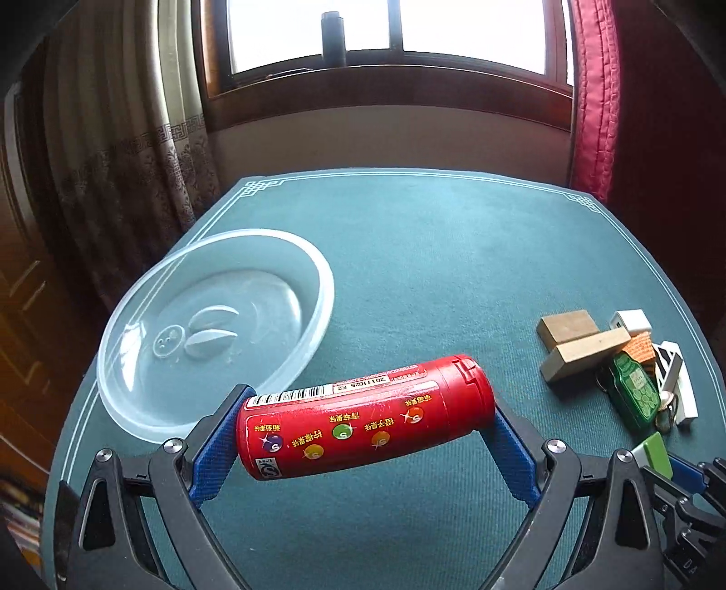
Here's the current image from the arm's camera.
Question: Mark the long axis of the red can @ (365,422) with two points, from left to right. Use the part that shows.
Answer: (237,444) and (490,384)

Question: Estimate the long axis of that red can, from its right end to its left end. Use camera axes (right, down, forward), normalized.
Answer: (-0.97, 0.19, -0.14)

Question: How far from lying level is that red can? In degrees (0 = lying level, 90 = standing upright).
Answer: 1 degree.

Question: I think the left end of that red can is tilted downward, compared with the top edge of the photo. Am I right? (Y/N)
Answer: Y

